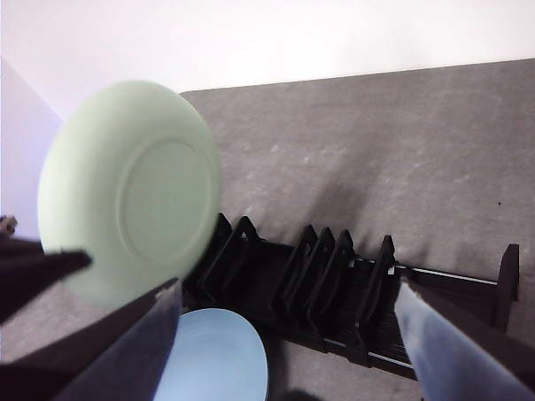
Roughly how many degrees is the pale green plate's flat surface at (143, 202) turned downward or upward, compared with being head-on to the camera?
12 degrees down
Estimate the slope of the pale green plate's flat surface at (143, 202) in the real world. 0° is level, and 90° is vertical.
82 degrees
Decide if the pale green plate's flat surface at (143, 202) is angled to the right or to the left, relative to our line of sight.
right
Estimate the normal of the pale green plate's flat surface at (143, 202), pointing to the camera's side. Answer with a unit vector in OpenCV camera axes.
x=0.87, y=0.15, z=-0.48
